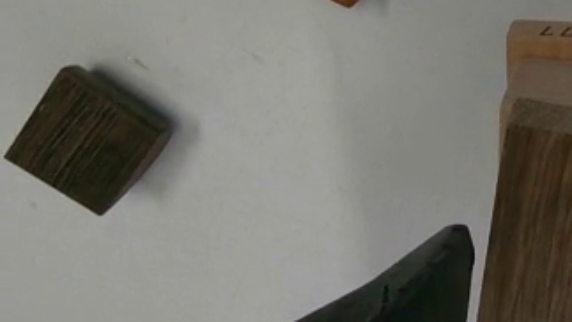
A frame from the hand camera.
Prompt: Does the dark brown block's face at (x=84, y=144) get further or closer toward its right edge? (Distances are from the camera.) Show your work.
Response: Normal (right, down, forward): x=-0.38, y=0.50, z=-0.78
Result: Closer.

